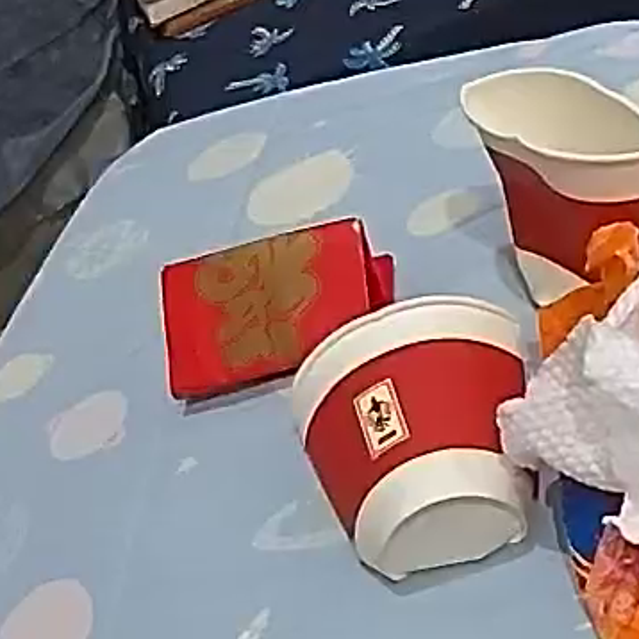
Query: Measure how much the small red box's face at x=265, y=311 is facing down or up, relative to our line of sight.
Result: up by 6 degrees
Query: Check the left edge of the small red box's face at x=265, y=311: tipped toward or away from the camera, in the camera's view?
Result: away
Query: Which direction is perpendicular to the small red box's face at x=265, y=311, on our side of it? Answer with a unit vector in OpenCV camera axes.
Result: x=-0.29, y=-0.09, z=-0.95
